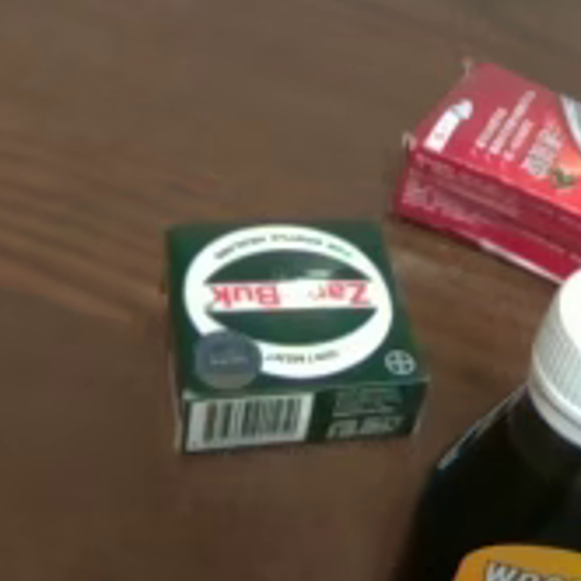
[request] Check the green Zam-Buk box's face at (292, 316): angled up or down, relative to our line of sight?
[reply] Up
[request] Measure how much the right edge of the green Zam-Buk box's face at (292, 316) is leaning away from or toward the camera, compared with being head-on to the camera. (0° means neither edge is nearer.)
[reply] 10° away
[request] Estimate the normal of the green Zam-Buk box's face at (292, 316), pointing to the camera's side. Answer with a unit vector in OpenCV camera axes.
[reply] x=0.13, y=-0.66, z=-0.74
